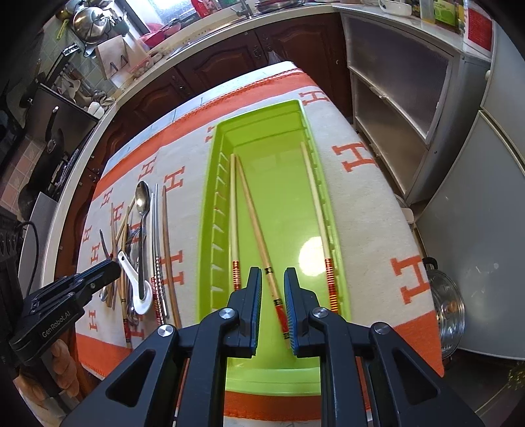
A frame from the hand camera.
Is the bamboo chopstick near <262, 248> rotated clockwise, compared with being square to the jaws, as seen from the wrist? No.
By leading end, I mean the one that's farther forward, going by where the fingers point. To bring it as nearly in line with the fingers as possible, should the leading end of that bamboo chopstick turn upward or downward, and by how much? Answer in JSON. {"turn": "down", "degrees": 45}
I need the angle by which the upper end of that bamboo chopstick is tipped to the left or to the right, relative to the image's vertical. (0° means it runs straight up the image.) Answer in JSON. {"direction": "left", "degrees": 16}
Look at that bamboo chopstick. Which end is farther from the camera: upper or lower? Upper.
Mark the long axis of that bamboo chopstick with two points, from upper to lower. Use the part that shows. <237, 156> and <288, 338>
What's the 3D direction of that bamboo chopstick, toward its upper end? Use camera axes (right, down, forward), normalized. x=-0.25, y=-0.81, z=0.54
